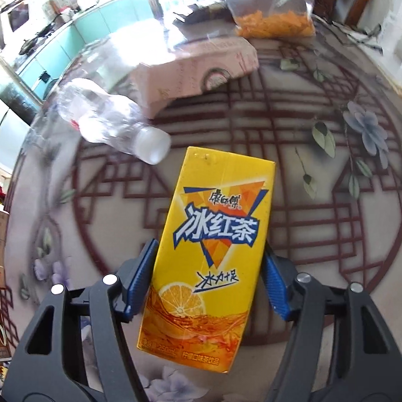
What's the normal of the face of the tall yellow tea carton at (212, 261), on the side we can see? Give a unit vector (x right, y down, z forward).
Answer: x=-0.08, y=-0.28, z=-0.96
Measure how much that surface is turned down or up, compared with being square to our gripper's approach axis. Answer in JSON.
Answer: {"direction": "up", "degrees": 34}
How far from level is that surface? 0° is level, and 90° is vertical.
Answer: 5°
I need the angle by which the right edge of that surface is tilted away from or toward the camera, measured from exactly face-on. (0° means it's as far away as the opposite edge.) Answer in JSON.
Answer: {"direction": "toward", "degrees": 1}
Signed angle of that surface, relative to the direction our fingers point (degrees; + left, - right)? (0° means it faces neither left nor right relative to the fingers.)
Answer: 3
